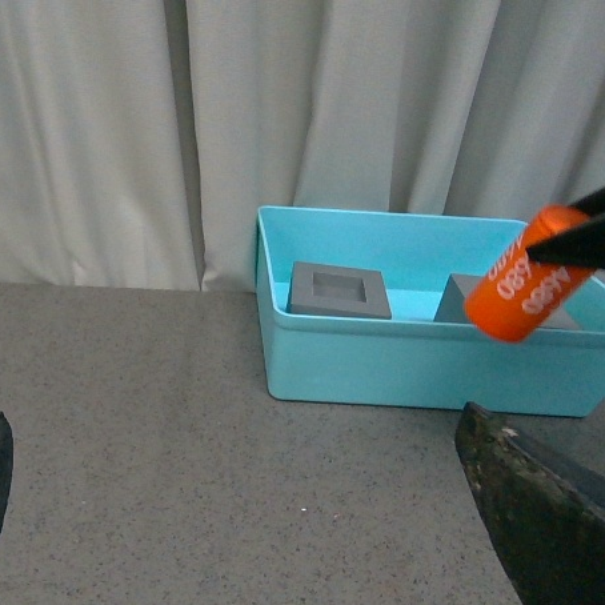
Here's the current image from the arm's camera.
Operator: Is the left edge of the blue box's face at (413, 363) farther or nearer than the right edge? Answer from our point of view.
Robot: nearer
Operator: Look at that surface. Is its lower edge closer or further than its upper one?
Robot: further
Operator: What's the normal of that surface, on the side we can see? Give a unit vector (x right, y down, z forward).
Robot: x=0.10, y=0.60, z=-0.79
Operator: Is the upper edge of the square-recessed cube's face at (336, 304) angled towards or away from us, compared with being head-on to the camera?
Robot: away
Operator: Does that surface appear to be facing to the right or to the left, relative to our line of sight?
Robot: right
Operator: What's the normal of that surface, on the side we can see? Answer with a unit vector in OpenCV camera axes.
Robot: x=0.17, y=-0.85, z=-0.49
